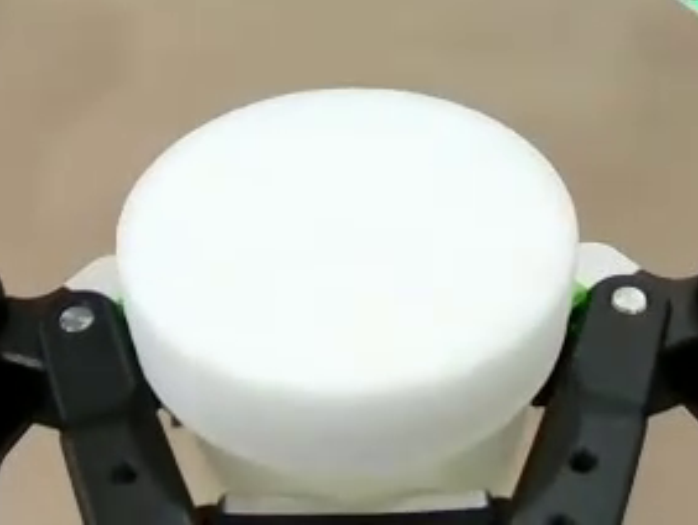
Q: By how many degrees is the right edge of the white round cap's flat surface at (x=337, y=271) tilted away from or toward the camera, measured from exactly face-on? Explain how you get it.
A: Normal (right, down, forward): [-0.10, -0.63, -0.77]
Result: Toward by 8°.
